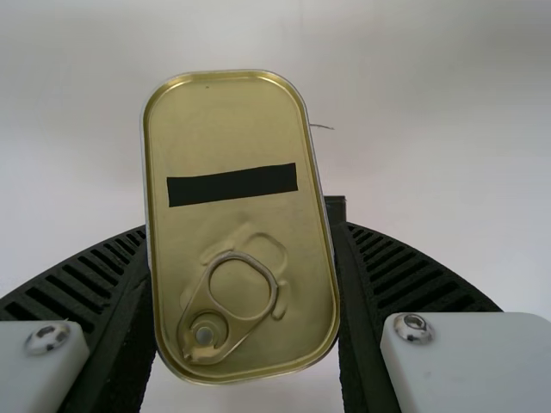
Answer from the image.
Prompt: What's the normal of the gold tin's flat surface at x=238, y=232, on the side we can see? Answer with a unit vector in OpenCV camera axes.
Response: (0.14, -0.14, -0.98)

